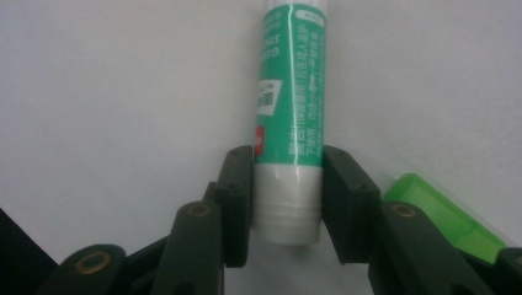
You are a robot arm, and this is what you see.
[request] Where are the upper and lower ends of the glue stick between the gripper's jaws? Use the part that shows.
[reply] [295, 0] and [283, 244]
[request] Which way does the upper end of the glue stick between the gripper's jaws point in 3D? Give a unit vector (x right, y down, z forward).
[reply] x=0.06, y=-0.99, z=0.11
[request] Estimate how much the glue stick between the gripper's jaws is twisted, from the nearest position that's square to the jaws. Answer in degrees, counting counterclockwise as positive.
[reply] -4
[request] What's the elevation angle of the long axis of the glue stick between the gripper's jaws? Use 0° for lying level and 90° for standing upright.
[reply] 0°.
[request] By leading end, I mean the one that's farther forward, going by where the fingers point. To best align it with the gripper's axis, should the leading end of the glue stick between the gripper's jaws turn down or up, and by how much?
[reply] Turn it 66° down.
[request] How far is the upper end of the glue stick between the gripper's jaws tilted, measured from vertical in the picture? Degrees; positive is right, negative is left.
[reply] 3
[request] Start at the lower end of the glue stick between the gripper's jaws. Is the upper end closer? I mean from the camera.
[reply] No.
